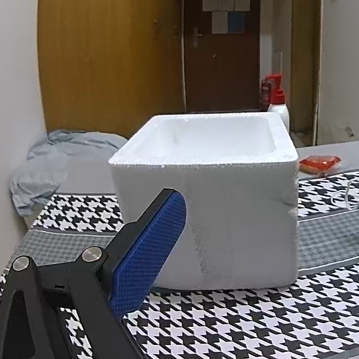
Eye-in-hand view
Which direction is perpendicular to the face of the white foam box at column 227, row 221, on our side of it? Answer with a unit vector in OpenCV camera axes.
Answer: x=-0.19, y=0.46, z=-0.87
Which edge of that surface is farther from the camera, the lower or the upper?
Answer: lower
